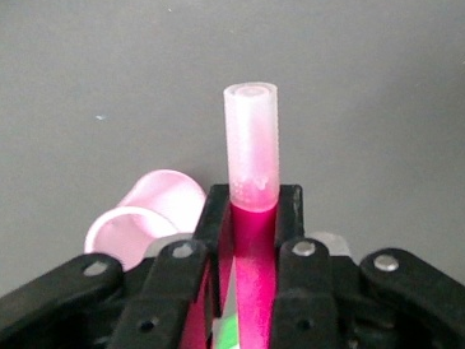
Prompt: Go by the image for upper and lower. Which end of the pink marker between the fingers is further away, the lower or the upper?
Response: the lower end

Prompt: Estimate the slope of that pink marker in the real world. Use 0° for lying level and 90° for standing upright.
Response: 1 deg

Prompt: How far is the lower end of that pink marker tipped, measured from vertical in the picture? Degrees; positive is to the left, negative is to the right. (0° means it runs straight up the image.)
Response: -2

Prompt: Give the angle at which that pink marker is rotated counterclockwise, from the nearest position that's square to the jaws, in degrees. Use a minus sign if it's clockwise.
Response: 0

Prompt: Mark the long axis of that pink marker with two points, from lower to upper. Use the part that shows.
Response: [258, 348] and [250, 83]

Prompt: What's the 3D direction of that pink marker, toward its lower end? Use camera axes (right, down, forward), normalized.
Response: x=0.04, y=0.92, z=0.40

